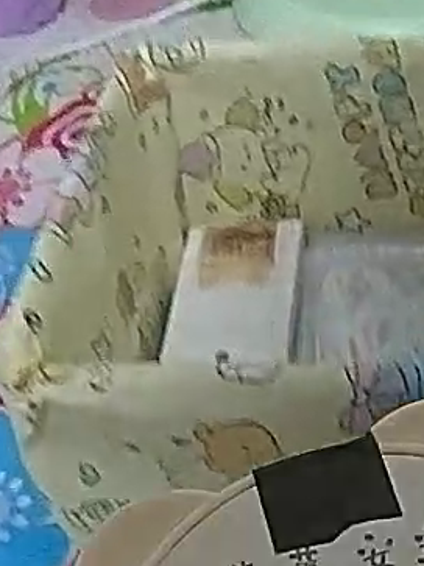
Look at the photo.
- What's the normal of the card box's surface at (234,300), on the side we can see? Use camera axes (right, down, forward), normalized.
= x=-0.18, y=-0.70, z=-0.69
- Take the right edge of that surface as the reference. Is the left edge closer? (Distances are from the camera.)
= Nope.
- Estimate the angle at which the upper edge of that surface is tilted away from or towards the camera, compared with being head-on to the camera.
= Away from the camera by 44 degrees.
